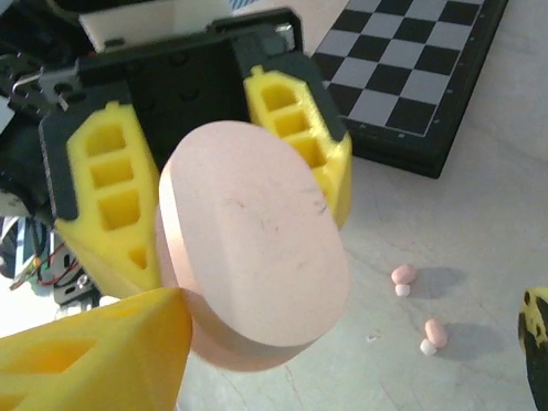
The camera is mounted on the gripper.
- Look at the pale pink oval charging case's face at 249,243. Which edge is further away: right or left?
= The right edge
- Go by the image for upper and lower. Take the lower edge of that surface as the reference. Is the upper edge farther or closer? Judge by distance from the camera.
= Farther
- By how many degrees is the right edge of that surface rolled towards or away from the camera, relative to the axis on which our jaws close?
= 27° away from the camera
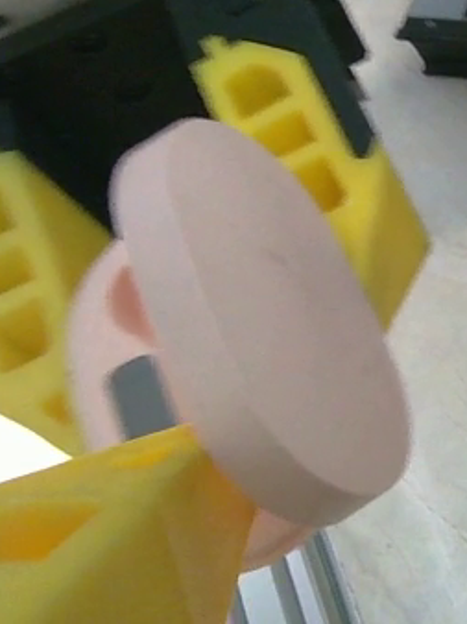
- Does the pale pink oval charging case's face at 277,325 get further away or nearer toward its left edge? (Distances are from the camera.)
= Nearer
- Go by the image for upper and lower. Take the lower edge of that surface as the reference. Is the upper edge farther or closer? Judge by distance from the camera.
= Farther
